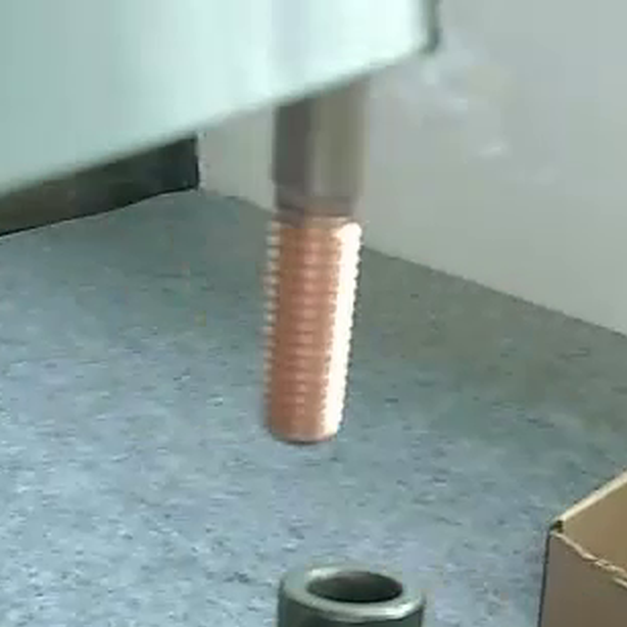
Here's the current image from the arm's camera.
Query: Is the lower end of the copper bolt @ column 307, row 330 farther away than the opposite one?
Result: yes
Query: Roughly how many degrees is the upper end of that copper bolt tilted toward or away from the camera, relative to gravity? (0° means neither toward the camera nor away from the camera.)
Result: 6 degrees away from the camera
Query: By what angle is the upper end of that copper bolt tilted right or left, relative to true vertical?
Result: 6 degrees right
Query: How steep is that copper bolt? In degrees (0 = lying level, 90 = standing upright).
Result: 82 degrees
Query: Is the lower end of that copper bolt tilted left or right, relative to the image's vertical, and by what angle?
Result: 4 degrees left
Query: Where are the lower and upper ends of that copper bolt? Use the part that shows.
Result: column 299, row 442 and column 315, row 213
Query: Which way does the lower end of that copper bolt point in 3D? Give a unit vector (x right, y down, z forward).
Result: (-0.08, 0.96, 0.28)
